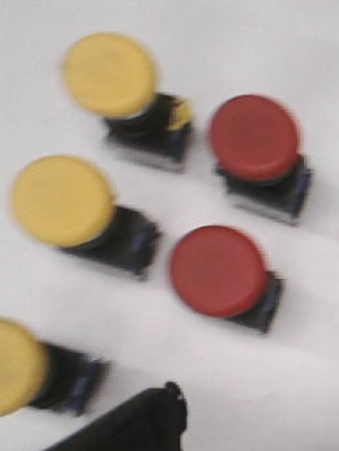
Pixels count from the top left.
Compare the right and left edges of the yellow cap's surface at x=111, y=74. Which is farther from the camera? The left edge
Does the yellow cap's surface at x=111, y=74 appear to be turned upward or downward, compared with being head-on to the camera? Upward
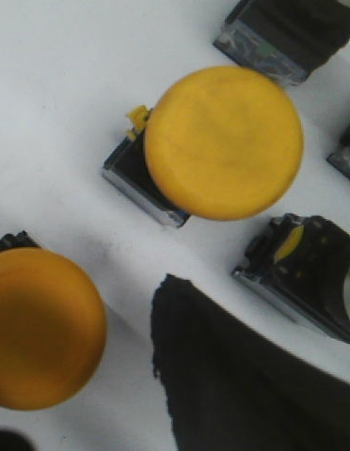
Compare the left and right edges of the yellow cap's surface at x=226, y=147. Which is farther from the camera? The right edge
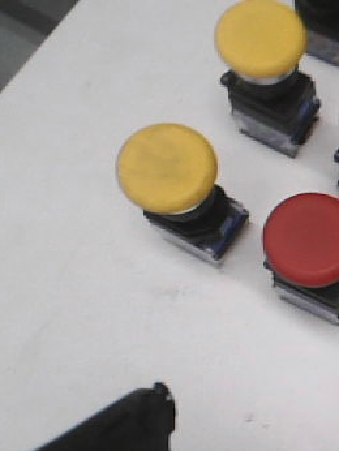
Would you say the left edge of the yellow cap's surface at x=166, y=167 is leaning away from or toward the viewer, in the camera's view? Away from the viewer
